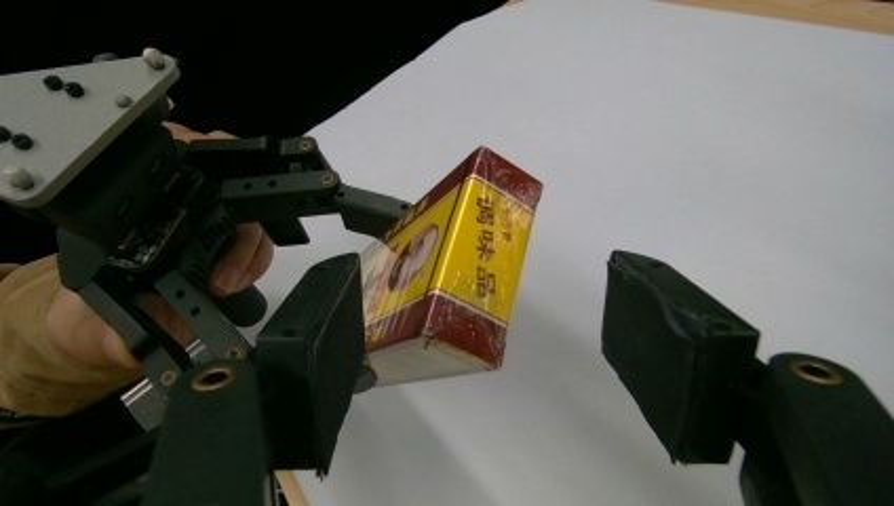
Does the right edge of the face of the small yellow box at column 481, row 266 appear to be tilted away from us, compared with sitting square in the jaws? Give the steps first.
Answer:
Normal (right, down, forward): (0.44, -0.35, -0.83)
Line between the fingertips: (1.00, 0.01, 0.01)
Result: Yes.
